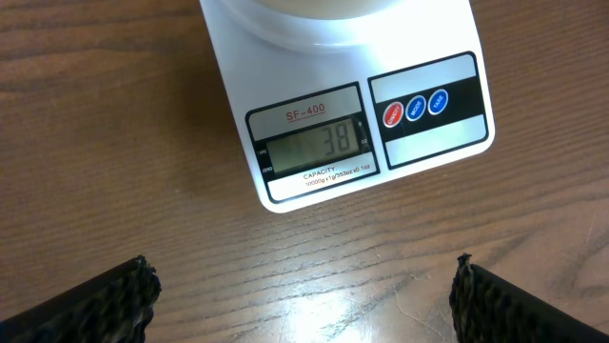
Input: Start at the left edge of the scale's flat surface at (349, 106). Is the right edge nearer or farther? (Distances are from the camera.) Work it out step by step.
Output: Normal (right, down, forward): [0.11, 0.11, -0.99]
Result: Farther.
